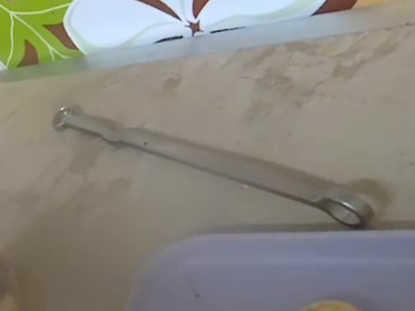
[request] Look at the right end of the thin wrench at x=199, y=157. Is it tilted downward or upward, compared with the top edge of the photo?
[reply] downward
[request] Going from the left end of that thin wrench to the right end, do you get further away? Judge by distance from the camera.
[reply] no
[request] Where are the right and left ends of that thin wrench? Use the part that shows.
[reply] x=376, y=210 and x=54, y=113
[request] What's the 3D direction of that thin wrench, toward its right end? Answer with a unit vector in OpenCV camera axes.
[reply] [0.73, 0.23, -0.65]
